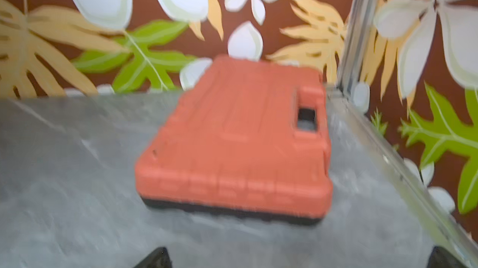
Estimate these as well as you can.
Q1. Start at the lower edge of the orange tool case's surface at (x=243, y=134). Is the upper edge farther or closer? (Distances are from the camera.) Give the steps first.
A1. Normal (right, down, forward): x=-0.02, y=-0.78, z=-0.62
Result: farther

